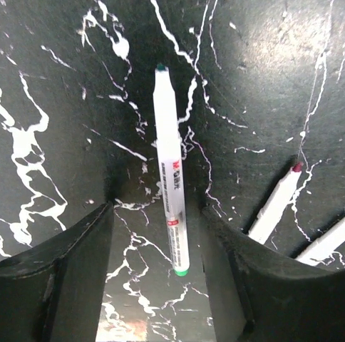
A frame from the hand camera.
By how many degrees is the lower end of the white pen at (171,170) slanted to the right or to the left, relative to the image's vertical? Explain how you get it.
Ends: lower (181,276); upper (160,64)
Result: 6° to the right.
